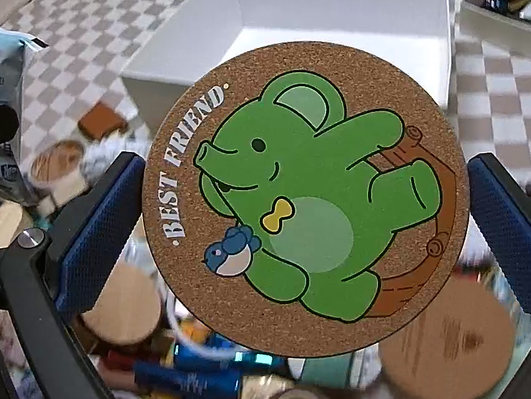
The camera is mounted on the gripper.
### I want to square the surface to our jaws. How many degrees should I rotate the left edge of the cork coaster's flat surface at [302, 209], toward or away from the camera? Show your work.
Normal (right, down, forward): (-0.11, -0.07, -0.99)
Line between the fingertips: (0.99, 0.02, -0.10)
Result: 0 degrees

